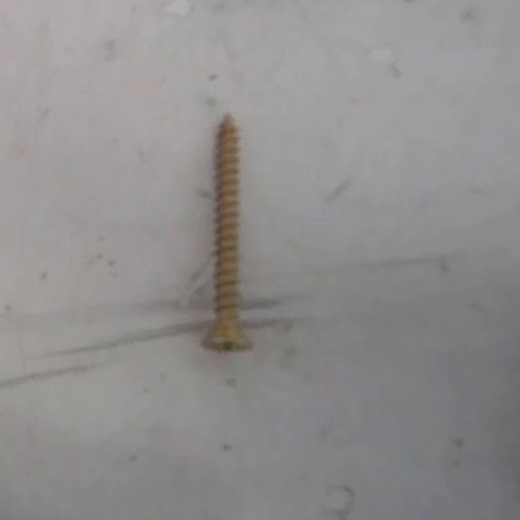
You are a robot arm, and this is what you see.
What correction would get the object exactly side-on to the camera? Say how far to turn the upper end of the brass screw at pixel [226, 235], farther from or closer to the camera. turn it closer to the camera by 21 degrees
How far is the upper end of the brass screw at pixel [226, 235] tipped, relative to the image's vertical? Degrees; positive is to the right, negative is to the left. 0
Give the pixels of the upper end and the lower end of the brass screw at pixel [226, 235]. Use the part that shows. [226, 115] and [226, 351]
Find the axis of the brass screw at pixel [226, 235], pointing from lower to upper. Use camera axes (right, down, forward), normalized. x=-0.02, y=-0.95, z=0.32
